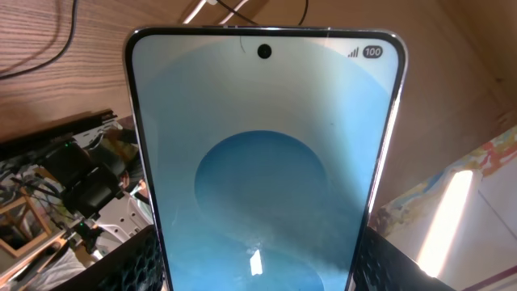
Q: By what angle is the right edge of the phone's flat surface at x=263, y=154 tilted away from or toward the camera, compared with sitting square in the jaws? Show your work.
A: Normal (right, down, forward): x=-0.04, y=0.40, z=-0.91
Line between the fingertips: x=1.00, y=0.01, z=0.00
Result: Toward by 2°
